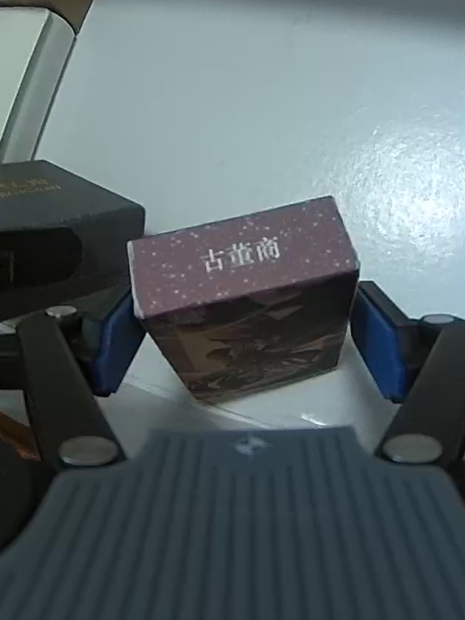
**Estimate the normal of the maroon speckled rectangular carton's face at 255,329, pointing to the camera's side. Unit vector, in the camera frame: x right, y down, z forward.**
(0.19, 0.88, -0.44)

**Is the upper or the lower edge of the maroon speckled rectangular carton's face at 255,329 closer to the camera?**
Upper.

